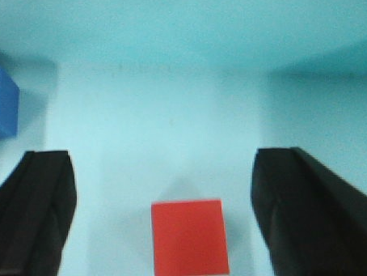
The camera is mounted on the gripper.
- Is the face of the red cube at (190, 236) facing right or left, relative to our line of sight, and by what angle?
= Right by 7 deg.
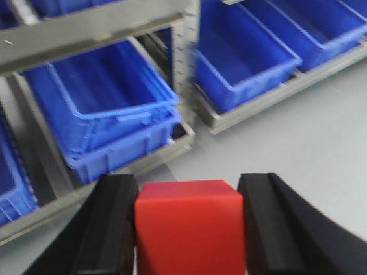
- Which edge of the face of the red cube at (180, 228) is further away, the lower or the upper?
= The lower edge.
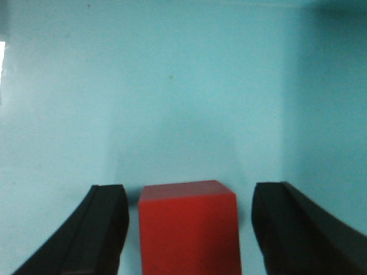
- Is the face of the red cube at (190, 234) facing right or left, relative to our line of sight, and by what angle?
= Right by 7 deg.
